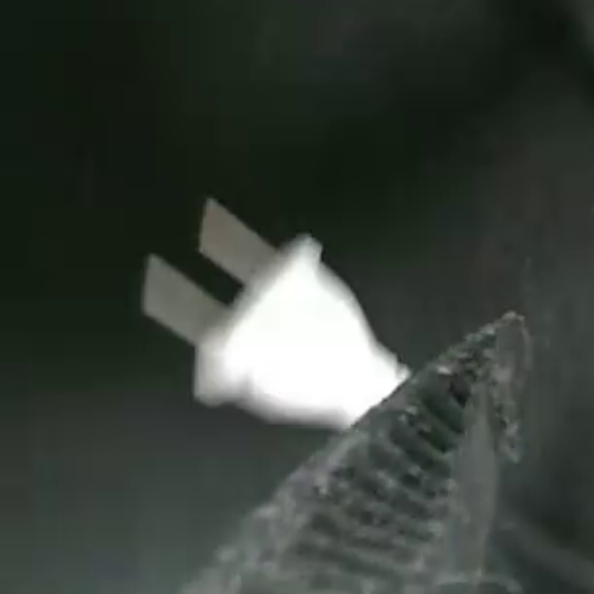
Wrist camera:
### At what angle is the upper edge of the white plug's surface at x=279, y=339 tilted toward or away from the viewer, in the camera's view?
3° toward the viewer

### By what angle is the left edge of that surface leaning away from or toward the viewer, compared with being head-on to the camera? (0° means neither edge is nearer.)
6° away from the viewer

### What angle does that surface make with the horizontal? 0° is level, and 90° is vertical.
0°

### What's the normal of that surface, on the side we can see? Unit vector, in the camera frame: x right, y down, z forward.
(-0.10, 0.01, -1.00)

